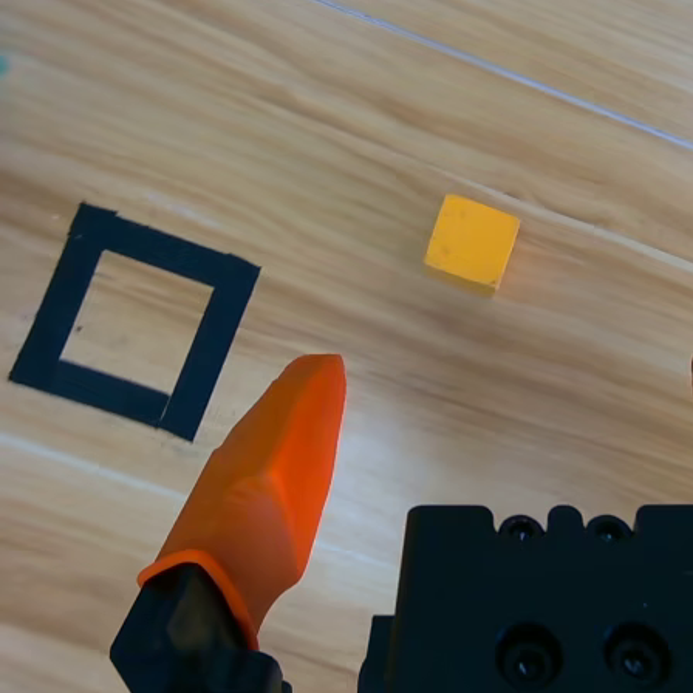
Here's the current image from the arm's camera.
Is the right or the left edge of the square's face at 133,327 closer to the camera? the right edge
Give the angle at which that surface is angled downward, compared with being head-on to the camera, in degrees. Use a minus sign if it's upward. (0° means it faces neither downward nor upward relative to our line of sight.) -4
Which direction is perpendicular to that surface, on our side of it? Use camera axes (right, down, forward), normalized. (-0.15, -0.03, -0.99)
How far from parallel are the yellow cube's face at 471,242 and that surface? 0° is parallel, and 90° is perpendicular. 1°
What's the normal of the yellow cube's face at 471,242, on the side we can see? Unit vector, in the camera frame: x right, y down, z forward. (-0.15, -0.05, -0.99)
